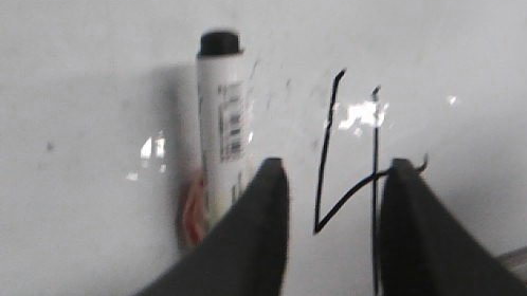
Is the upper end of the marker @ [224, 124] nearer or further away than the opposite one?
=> nearer
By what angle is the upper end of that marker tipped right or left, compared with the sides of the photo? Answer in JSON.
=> {"direction": "left", "degrees": 2}
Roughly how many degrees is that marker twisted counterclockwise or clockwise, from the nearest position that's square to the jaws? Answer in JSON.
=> {"direction": "counterclockwise", "degrees": 2}
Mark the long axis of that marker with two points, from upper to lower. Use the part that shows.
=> [220, 31] and [228, 223]
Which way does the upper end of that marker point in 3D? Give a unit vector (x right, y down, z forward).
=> (-0.04, -0.92, -0.39)
